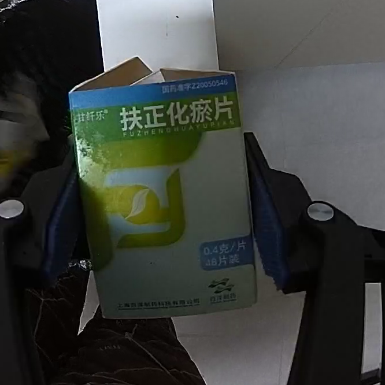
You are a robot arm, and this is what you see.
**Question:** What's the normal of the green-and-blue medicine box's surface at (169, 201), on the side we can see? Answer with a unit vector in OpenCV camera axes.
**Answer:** [0.05, 0.19, -0.98]

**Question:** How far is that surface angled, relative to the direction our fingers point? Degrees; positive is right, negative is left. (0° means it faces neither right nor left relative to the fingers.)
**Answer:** -1

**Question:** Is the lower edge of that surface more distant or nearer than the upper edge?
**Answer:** more distant

